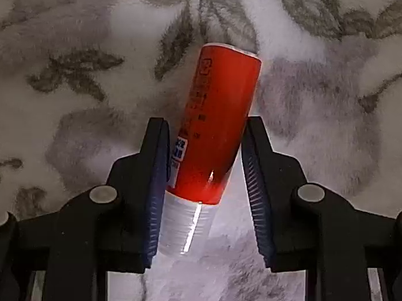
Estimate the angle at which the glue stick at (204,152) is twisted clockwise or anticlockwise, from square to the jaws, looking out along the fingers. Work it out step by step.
Ends: upper (230,45); lower (177,257)
Axis, lower to upper (right, down, forward): x=0.23, y=-0.94, z=-0.24
Fingers: x=-0.01, y=-0.55, z=0.83
Result: Clockwise by 14 degrees

